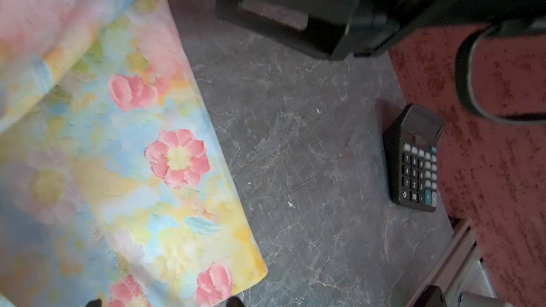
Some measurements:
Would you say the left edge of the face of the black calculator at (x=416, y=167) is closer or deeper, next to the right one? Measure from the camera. closer
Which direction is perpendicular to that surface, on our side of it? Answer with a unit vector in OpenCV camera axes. x=0.72, y=-0.08, z=-0.68
